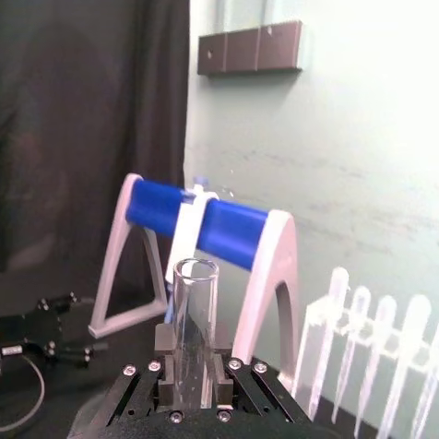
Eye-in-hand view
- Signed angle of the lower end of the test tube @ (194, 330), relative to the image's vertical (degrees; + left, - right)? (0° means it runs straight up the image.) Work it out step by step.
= Ends: lower (191, 410); upper (197, 258)
Result: 2
